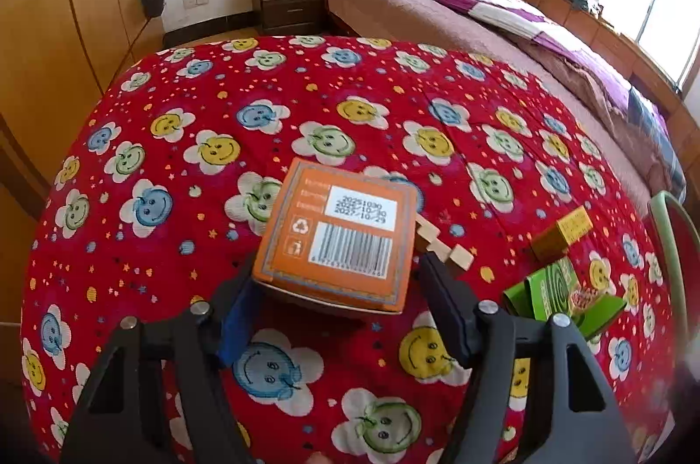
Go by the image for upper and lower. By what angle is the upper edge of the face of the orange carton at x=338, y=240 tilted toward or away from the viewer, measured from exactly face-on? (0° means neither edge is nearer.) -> 19° away
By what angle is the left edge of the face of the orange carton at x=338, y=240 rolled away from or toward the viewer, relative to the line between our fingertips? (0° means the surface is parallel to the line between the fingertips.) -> 5° toward
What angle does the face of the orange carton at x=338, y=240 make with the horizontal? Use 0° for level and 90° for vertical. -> 6°
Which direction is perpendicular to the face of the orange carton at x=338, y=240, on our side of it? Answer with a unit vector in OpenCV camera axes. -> (0.11, -0.35, -0.93)
